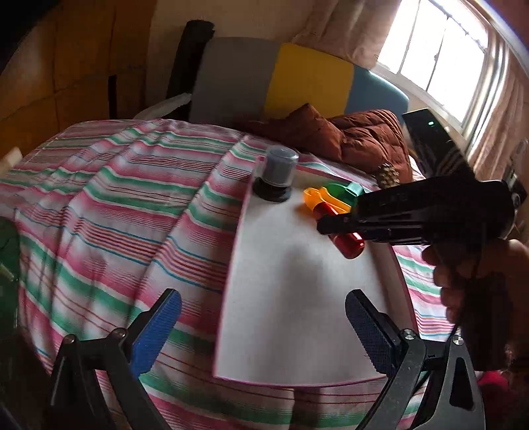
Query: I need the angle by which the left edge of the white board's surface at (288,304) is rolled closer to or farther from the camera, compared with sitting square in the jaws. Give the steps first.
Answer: Normal (right, down, forward): [0.20, -0.74, -0.65]
Line between the fingertips: [1.00, 0.01, 0.02]
Result: closer to the camera by 10°
